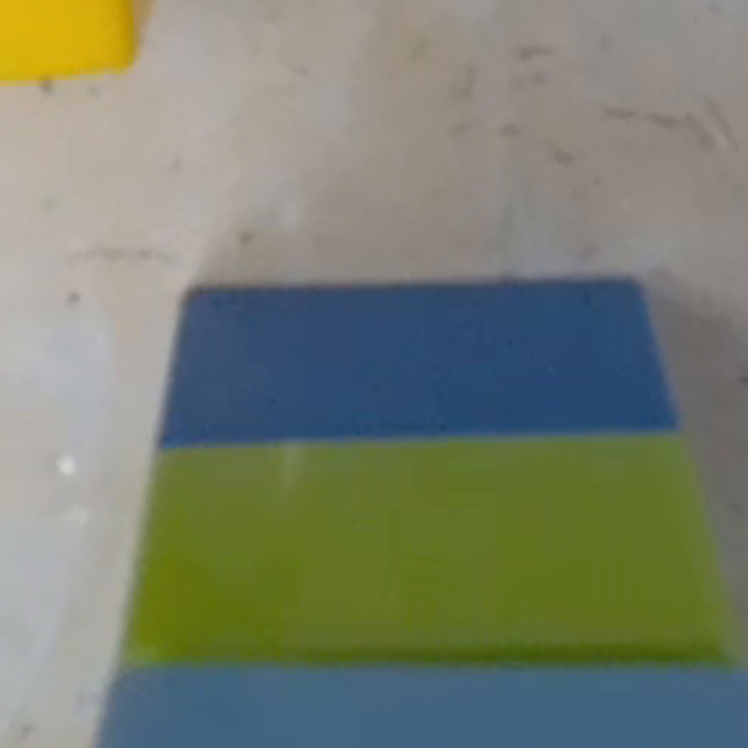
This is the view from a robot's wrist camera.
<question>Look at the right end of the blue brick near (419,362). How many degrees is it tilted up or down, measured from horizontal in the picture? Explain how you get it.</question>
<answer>Ends: right (674,361); left (163,362)
Result: 0°</answer>
